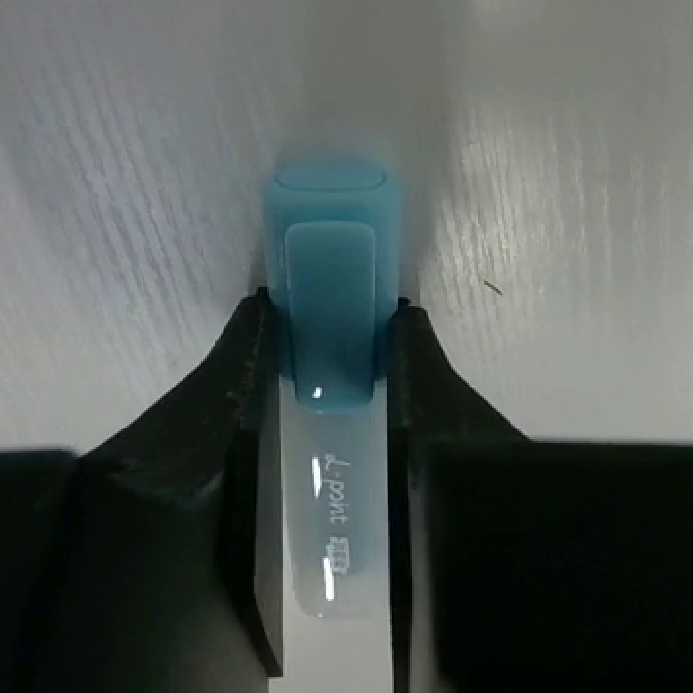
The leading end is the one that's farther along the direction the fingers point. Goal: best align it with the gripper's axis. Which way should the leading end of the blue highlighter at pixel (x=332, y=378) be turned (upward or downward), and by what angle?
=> turn it downward by 72 degrees
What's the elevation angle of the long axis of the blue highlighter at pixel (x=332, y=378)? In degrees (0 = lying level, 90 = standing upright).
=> 1 degree
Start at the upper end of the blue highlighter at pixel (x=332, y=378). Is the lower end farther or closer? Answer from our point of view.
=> farther
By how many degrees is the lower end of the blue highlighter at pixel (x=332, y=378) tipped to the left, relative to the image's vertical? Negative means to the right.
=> -1
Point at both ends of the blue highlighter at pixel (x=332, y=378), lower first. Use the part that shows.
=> (x=335, y=616) and (x=329, y=163)
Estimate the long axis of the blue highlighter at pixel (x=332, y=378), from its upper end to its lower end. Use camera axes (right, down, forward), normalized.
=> (0.00, 0.76, 0.65)
